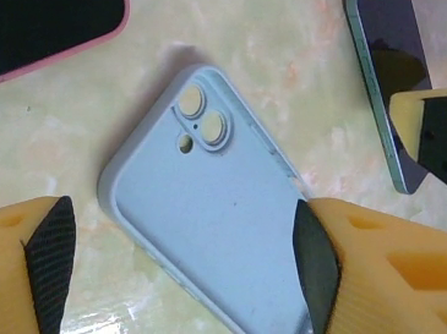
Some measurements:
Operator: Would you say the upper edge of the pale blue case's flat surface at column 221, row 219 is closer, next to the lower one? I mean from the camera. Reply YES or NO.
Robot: YES
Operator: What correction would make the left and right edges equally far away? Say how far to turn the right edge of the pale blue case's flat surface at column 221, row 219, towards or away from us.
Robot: turn it 46° towards us
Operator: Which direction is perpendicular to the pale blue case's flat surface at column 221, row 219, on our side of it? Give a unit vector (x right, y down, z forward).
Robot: [0.71, 0.12, -0.69]
